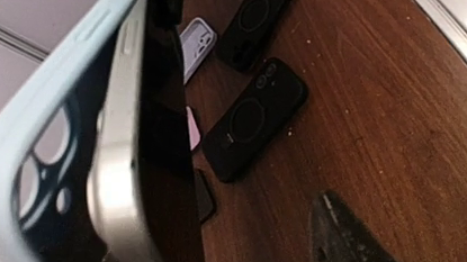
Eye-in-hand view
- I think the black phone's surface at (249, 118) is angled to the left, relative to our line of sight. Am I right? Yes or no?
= yes
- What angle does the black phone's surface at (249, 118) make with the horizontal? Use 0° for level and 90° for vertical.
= 2°
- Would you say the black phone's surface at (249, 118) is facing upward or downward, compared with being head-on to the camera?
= up
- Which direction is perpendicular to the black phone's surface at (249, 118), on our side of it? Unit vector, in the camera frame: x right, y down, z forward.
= (-0.67, -0.23, -0.70)
